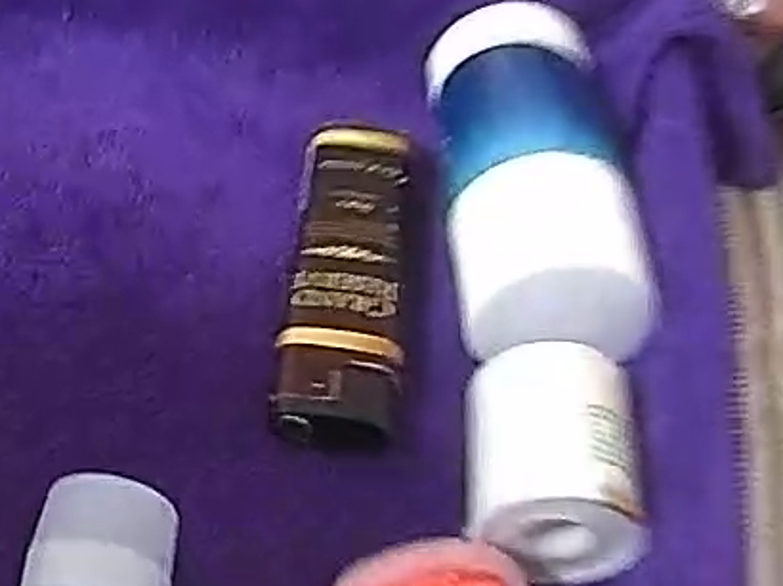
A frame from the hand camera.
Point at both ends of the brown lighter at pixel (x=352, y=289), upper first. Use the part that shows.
(x=372, y=129) and (x=329, y=449)
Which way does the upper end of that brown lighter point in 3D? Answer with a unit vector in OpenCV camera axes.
(0.08, -0.75, 0.66)
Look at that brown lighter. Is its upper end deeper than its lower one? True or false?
true
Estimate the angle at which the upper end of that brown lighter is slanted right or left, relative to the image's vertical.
8° right
